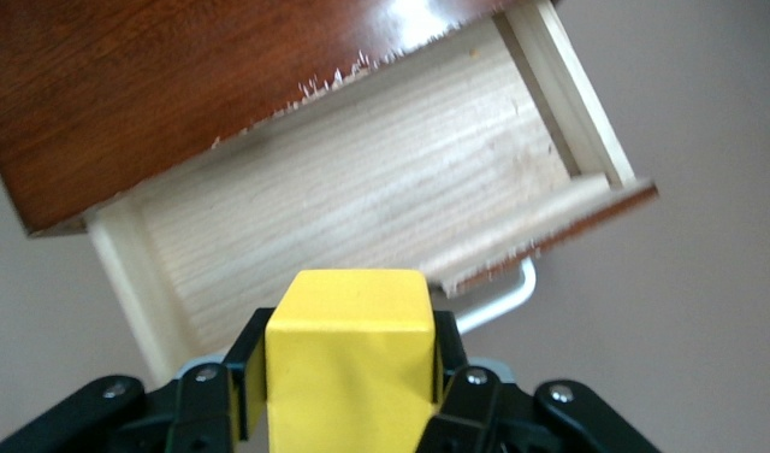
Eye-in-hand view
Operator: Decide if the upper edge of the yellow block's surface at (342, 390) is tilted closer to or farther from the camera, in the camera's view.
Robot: closer
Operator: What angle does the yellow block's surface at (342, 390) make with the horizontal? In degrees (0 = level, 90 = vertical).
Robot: 6 degrees
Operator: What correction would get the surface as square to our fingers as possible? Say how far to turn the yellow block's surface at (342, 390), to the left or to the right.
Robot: turn it 1 degree left
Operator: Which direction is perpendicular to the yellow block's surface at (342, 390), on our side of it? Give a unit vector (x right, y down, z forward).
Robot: [0.01, 0.15, -0.99]
